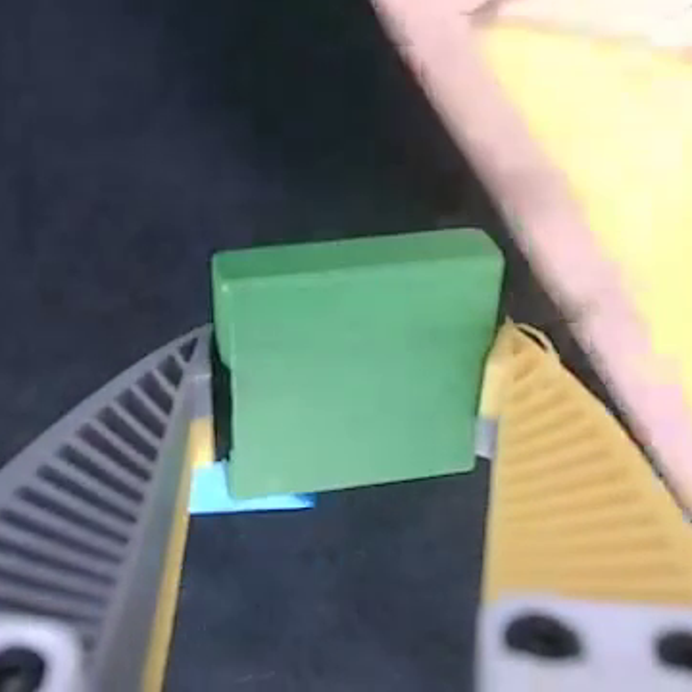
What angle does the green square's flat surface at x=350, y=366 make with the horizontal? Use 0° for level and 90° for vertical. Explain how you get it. Normal (right, down, forward): x=0.18, y=0.58, z=-0.79
Up: x=0.03, y=0.54, z=-0.84
Result: 10°.
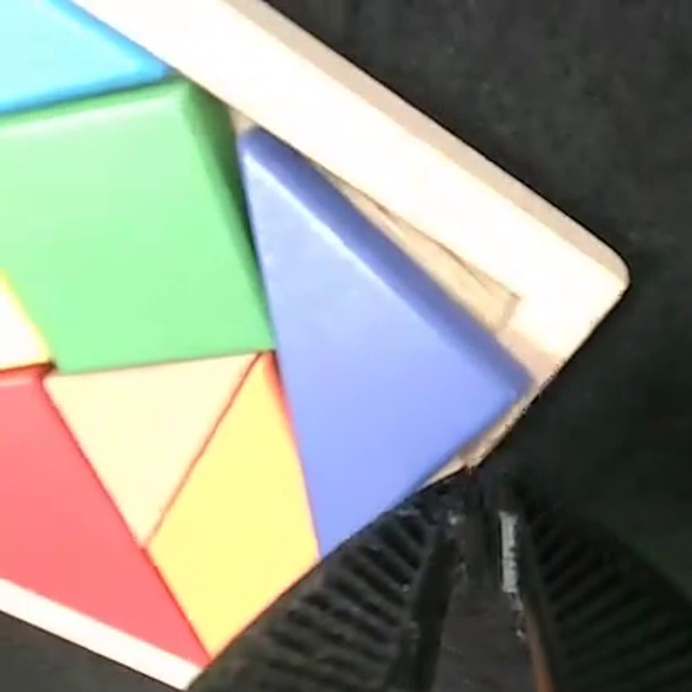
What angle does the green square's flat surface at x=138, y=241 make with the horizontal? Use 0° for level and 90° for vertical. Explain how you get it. Normal (right, down, forward): x=-0.25, y=0.48, z=-0.84
Up: x=-0.26, y=0.46, z=-0.85
Result: 1°.
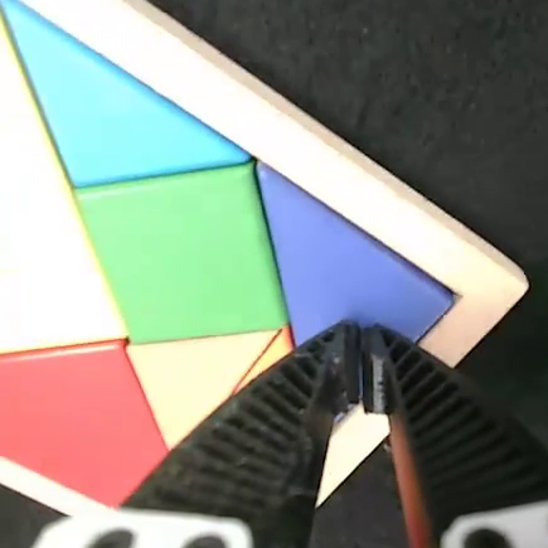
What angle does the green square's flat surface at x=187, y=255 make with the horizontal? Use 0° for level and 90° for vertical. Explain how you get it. Normal (right, down, forward): x=-0.22, y=0.43, z=-0.87
Up: x=-0.22, y=0.42, z=-0.88
Result: 1°.
